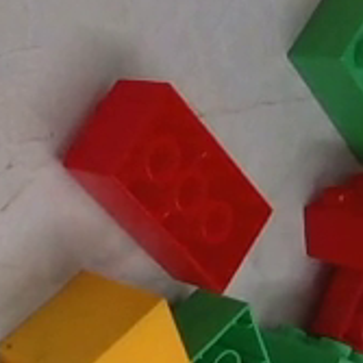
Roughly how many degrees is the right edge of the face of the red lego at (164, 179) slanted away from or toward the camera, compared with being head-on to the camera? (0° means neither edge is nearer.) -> 46 deg away from the camera
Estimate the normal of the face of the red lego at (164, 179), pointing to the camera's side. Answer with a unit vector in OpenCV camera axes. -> (0.72, 0.19, -0.66)
